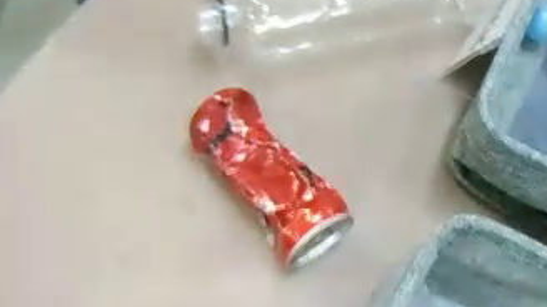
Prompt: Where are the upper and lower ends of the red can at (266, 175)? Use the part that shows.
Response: (206, 100) and (330, 248)

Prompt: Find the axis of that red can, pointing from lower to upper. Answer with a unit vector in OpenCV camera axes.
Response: (-0.60, -0.68, 0.42)

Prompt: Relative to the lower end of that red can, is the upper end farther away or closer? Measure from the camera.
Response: Farther away

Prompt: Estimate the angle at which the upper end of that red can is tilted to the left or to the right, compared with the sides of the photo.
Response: 40° left

